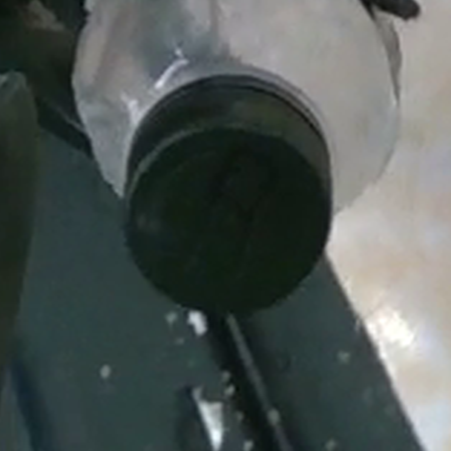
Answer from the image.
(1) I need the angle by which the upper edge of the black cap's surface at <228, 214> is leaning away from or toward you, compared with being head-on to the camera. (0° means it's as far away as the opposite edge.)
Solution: 21 deg toward
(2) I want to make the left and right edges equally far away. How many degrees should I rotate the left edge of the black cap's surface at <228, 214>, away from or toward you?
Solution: turn it 3 deg away from me
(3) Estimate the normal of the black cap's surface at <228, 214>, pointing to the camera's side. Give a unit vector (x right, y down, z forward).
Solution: (0.05, 0.37, -0.93)
